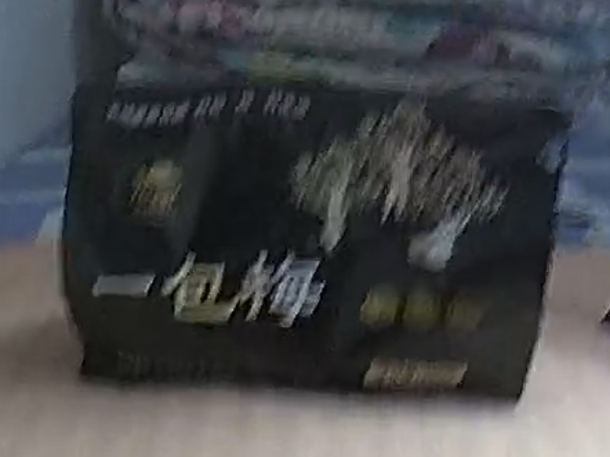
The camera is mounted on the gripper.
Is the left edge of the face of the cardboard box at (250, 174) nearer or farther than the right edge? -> Farther.
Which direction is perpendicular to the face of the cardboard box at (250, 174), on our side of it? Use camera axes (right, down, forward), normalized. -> [-0.11, 0.10, -0.99]
